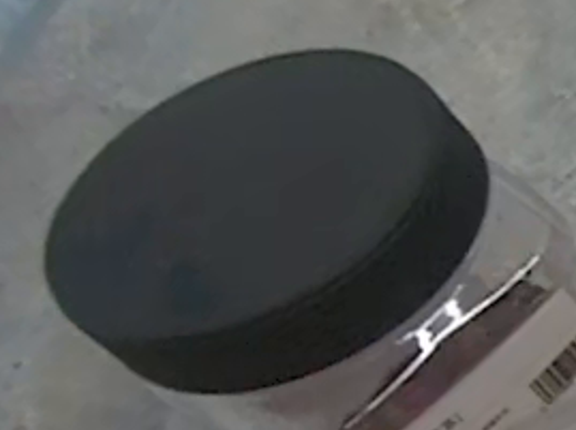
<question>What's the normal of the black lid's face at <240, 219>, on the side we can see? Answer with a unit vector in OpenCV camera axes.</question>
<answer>[-0.55, -0.60, -0.57]</answer>
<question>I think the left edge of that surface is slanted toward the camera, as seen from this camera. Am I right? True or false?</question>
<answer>false</answer>
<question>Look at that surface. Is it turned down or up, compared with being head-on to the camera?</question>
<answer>up</answer>
